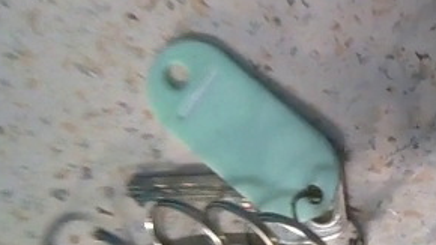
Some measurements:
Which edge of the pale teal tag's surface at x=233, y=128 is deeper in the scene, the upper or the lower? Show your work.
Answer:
Normal (right, down, forward): x=-0.51, y=0.18, z=-0.84
Result: Lower.
